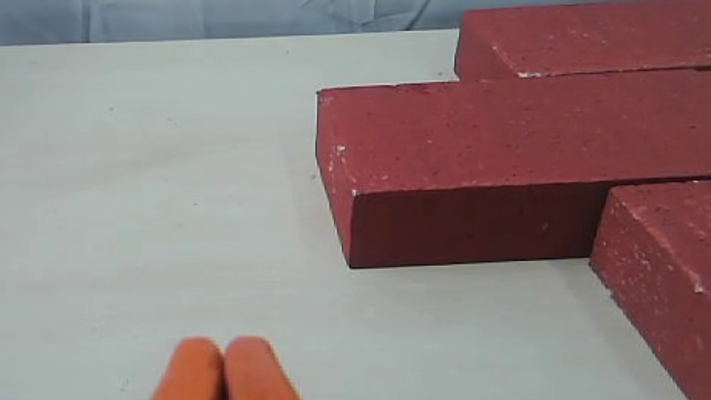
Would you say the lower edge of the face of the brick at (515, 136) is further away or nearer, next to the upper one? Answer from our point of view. Nearer.
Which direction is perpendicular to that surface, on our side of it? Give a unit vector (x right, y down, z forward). x=0.06, y=-0.83, z=-0.56
